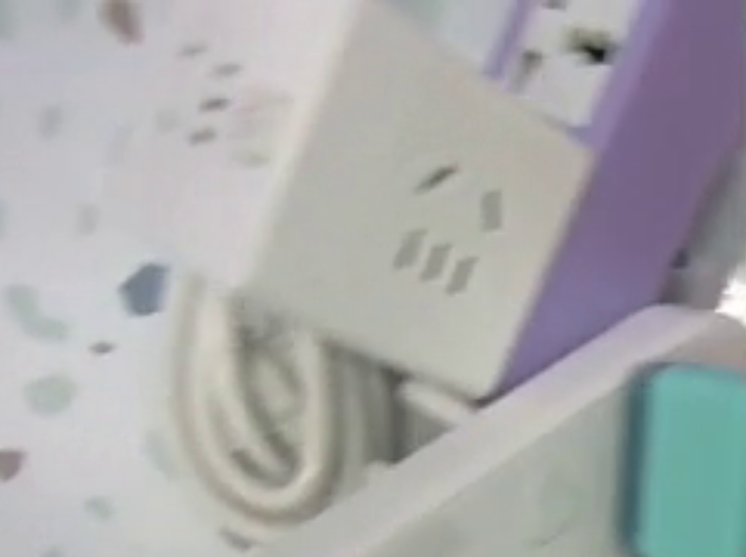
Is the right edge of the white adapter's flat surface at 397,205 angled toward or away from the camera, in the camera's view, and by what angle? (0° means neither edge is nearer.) 30° away from the camera
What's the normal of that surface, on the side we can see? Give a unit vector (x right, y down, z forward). [0.47, 0.25, -0.85]
